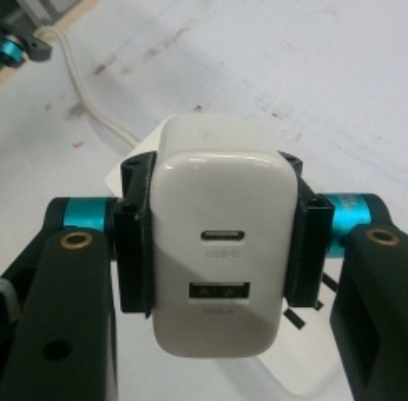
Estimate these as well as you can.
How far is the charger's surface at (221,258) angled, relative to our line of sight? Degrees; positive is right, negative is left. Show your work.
Normal (right, down, forward): (0.05, 0.33, -0.94)
Result: 6

